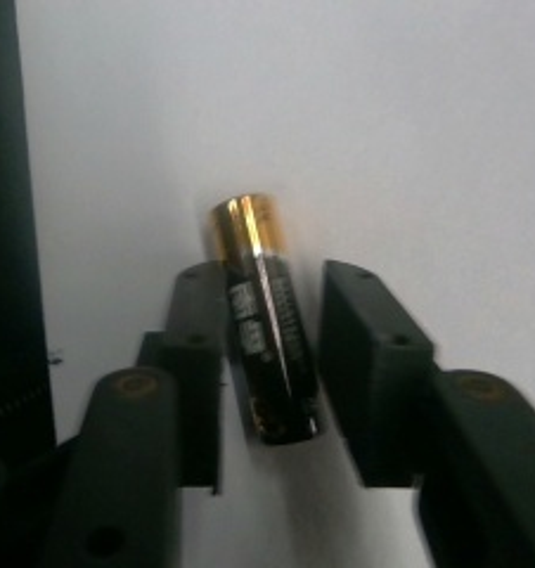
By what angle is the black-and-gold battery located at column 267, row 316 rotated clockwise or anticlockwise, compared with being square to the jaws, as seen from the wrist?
14 deg anticlockwise
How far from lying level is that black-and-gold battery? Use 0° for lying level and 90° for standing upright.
5 deg
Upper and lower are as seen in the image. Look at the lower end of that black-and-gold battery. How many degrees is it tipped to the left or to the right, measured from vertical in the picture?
13 deg right
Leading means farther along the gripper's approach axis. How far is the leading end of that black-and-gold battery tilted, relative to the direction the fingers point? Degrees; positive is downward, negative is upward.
-68
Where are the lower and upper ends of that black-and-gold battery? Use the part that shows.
column 296, row 441 and column 239, row 196
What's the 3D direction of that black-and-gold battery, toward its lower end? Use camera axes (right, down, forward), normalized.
(0.23, 0.97, -0.05)
